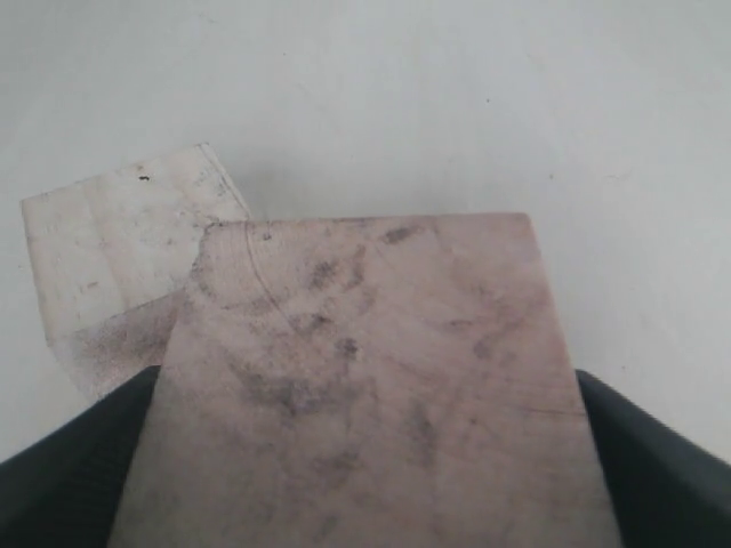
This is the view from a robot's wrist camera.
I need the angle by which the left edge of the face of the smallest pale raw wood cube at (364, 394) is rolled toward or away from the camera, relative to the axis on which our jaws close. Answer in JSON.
{"direction": "away", "degrees": 5}

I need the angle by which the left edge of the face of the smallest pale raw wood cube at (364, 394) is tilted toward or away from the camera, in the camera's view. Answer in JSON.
{"direction": "away", "degrees": 4}

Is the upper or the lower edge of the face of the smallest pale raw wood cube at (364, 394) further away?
Upper.

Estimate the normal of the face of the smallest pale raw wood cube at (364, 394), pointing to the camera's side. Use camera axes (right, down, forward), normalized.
(-0.06, -0.64, -0.77)

